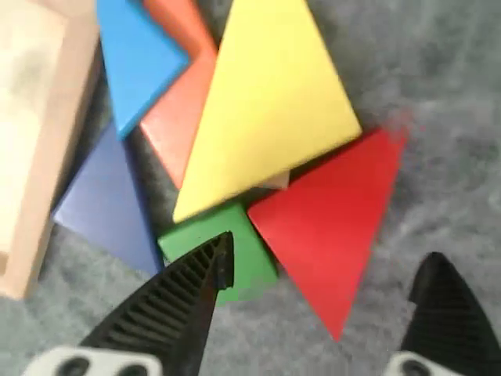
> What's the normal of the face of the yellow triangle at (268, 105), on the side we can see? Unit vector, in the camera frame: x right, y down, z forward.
[-0.03, 0.34, -0.94]
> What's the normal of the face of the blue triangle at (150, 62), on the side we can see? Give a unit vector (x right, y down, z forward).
[-0.08, 0.36, -0.93]
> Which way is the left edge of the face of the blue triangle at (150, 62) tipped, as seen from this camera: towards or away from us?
away from us
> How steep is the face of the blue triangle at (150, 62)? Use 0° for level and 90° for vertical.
7°
